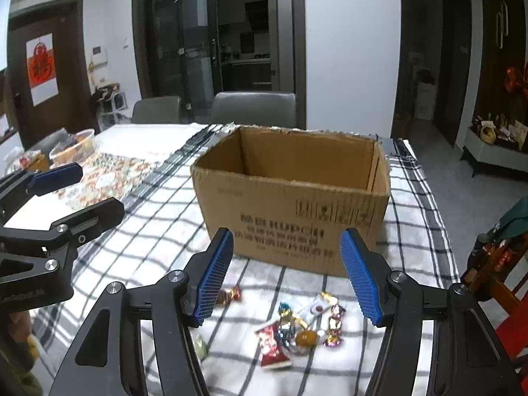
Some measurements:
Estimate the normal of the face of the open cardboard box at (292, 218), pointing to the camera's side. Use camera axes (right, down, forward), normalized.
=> [-0.36, 0.60, -0.72]
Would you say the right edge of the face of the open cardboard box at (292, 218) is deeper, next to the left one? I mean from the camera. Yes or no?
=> No.
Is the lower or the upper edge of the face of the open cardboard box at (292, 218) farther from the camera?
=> The lower edge.
